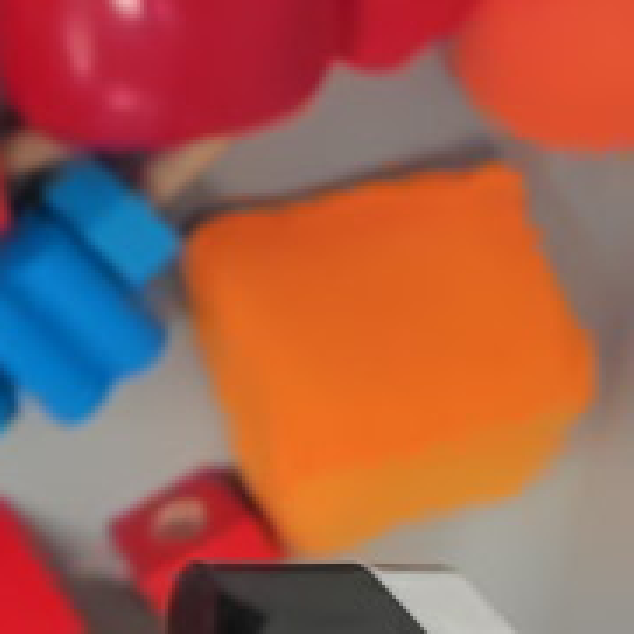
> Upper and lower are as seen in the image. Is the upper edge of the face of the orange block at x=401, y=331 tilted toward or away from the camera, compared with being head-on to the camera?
Away.
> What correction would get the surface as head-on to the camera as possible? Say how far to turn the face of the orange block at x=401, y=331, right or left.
Turn it left by 30 degrees.
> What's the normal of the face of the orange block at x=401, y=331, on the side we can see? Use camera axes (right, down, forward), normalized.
[0.44, -0.27, -0.85]
